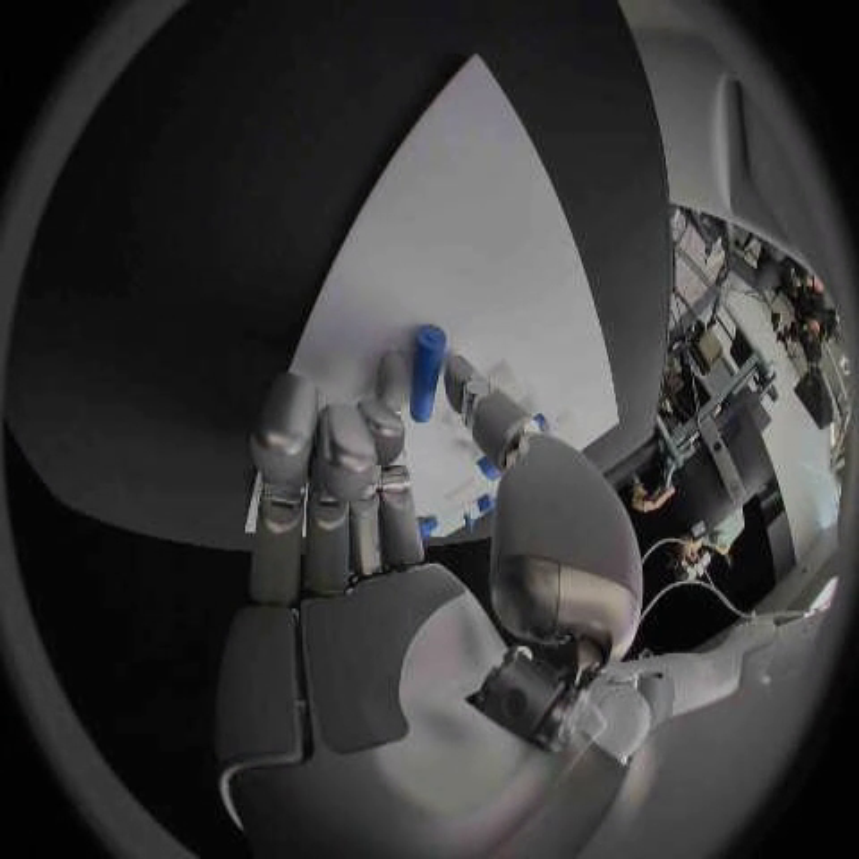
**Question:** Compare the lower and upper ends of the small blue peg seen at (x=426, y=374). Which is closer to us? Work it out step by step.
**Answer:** Ends: lower (x=419, y=422); upper (x=433, y=325)
Axis, upper to lower (right, down, forward): (-0.14, 0.57, 0.81)
Result: Upper.

